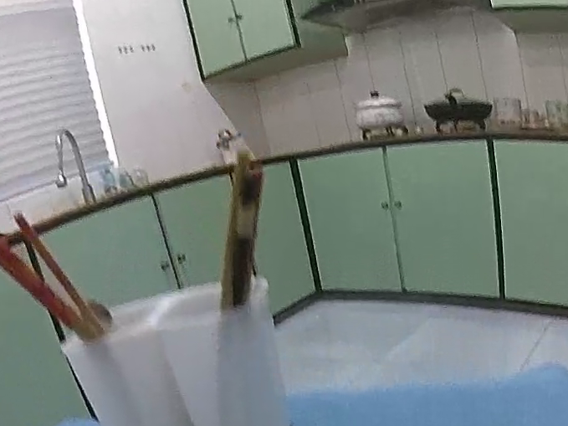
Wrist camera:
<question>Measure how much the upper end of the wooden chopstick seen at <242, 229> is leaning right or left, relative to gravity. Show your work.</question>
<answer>Ends: upper <250, 150>; lower <235, 310>
Axis, lower to upper (right, down, forward): x=0.12, y=-0.87, z=-0.48
Up: x=-0.20, y=-0.98, z=-0.09
Result: 17 degrees right</answer>
